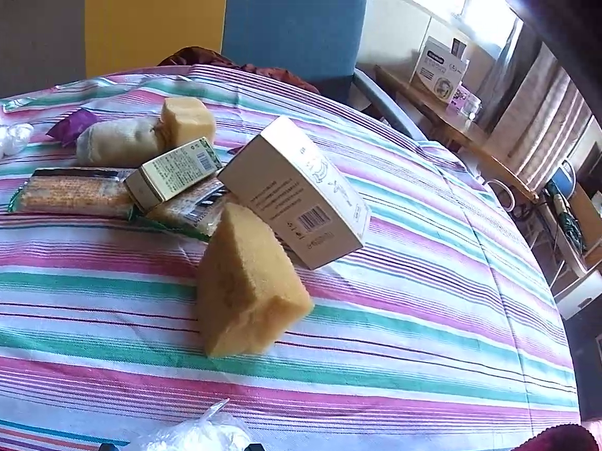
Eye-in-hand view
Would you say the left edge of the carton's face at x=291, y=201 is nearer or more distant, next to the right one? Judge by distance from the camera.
more distant
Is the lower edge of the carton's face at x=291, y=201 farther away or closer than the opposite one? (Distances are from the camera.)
farther away
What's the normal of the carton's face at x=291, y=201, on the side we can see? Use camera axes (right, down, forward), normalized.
[-0.27, 0.54, -0.80]
